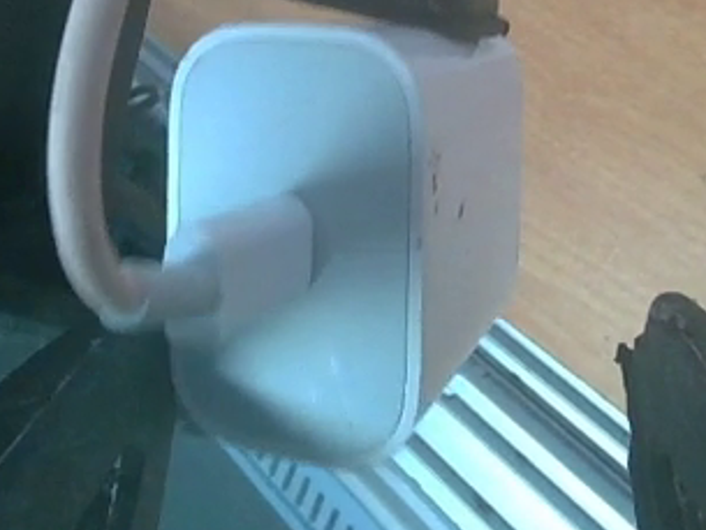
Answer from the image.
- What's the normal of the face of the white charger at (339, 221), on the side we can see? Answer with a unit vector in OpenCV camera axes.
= x=-0.35, y=0.26, z=-0.90
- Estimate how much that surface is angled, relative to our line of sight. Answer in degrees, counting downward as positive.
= 14
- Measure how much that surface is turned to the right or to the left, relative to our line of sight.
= 22 deg left
